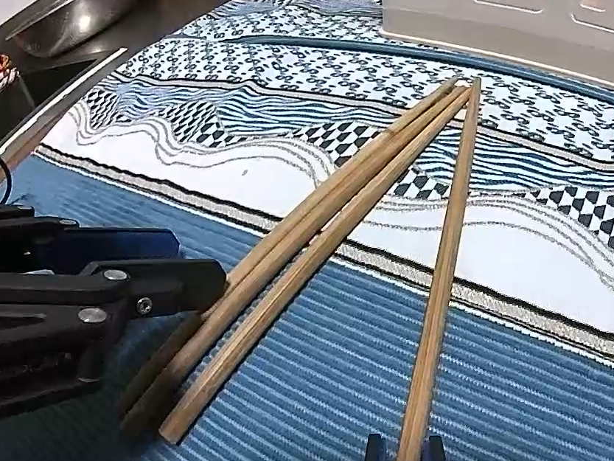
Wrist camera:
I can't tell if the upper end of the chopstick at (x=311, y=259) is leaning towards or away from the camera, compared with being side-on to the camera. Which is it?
Away from the camera.

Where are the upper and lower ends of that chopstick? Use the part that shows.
(x=472, y=92) and (x=166, y=440)

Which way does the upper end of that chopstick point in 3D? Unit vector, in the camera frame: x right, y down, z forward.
(0.61, -0.65, 0.46)

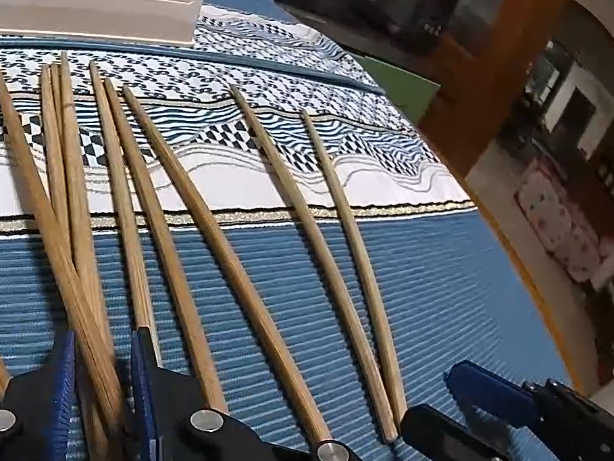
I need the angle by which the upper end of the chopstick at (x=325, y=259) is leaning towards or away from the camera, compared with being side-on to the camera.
Away from the camera by 33°.

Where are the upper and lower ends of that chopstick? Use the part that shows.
(x=231, y=87) and (x=392, y=442)

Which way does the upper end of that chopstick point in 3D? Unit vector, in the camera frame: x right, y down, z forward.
(-0.39, -0.77, 0.51)

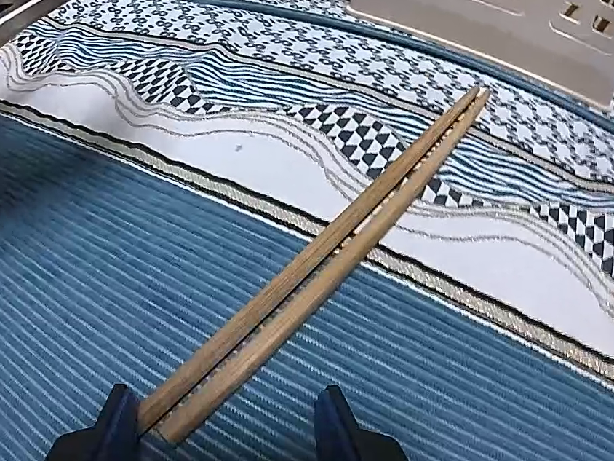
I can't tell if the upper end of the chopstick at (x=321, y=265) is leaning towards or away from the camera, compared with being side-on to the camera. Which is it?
Away from the camera.

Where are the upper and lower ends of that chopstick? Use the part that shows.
(x=486, y=88) and (x=146, y=436)

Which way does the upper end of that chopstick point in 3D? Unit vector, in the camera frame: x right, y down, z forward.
(0.62, -0.59, 0.52)

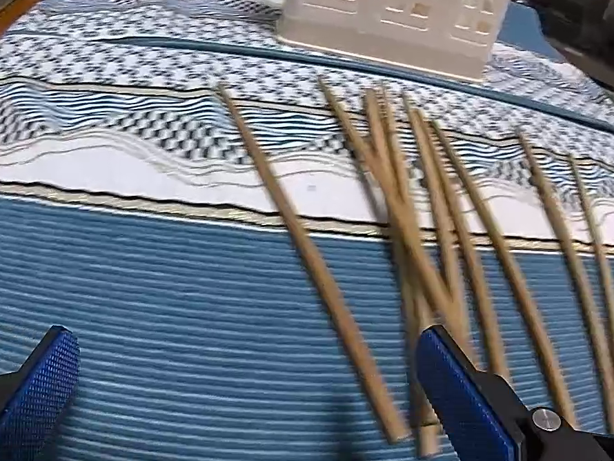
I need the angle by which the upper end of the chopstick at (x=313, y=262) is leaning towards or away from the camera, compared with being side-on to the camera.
Away from the camera by 35°.

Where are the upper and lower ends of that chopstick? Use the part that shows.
(x=220, y=85) and (x=401, y=440)

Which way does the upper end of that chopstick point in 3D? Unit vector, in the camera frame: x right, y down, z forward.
(-0.40, -0.75, 0.52)

